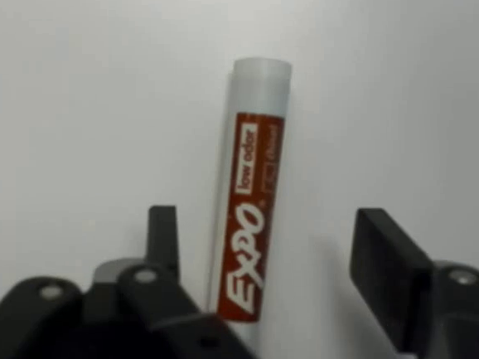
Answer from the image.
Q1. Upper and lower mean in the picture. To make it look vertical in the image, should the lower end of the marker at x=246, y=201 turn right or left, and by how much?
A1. Turn it 7 degrees right

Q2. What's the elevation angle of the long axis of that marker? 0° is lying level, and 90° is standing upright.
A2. 1 degree

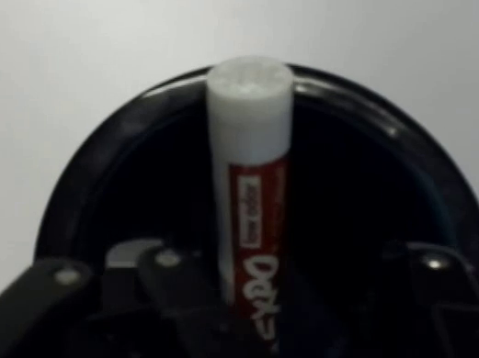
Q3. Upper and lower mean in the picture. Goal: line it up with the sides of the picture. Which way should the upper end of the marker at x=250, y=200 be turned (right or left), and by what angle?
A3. Turn it 1 degree right

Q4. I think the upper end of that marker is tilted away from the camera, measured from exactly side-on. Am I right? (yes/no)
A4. No

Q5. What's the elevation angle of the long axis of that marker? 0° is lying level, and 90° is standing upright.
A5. 46 degrees

